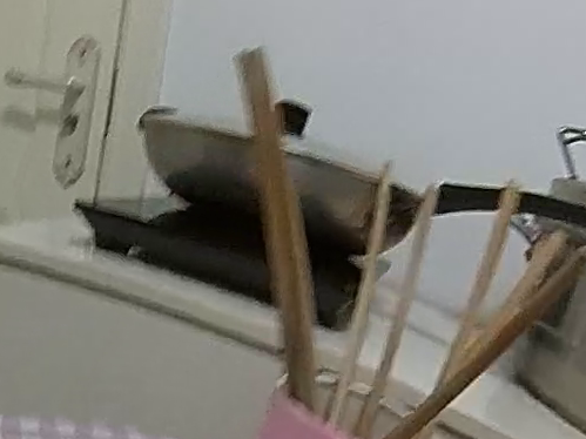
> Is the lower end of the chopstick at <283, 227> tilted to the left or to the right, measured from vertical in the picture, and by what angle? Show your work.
Ends: lower <304, 409>; upper <247, 50>
Result: To the right by 9°
